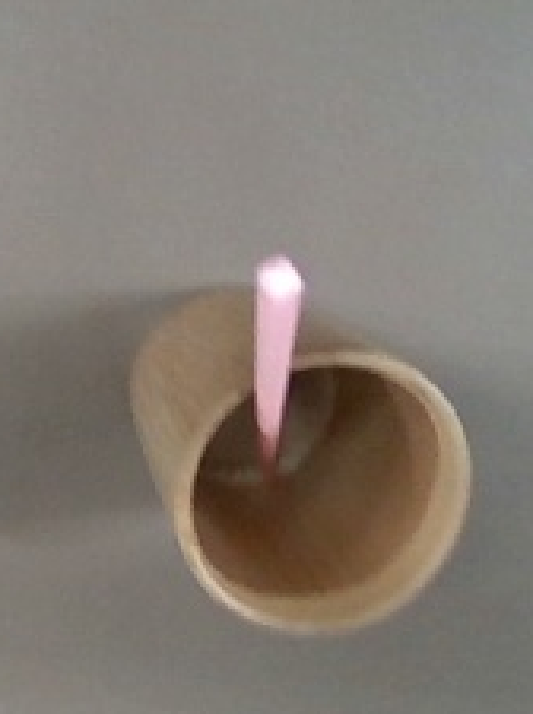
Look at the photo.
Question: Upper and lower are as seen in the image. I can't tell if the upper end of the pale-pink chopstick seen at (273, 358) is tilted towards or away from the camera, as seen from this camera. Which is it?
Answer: Towards the camera

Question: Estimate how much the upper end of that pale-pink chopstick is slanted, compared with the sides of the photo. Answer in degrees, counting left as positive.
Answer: -5

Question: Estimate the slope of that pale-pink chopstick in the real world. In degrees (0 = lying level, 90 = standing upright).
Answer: 59 deg

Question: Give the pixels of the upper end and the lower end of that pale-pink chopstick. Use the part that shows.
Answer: (282, 255) and (265, 461)

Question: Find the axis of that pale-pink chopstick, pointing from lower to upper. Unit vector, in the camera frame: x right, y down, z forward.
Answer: [0.02, -0.30, -0.95]

